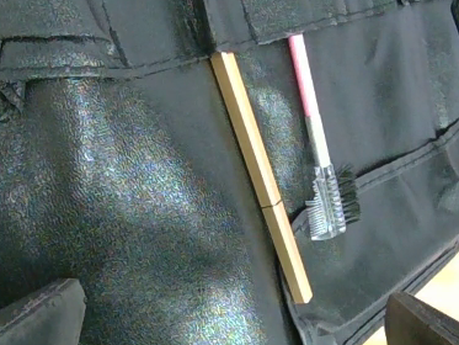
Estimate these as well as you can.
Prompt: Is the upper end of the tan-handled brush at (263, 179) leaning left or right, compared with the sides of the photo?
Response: Left

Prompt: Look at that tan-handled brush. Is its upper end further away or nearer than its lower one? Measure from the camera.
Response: Nearer

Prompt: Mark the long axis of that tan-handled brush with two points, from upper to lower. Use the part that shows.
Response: (219, 52) and (305, 303)

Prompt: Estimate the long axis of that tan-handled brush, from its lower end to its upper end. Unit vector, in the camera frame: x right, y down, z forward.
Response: [-0.33, -0.93, -0.16]

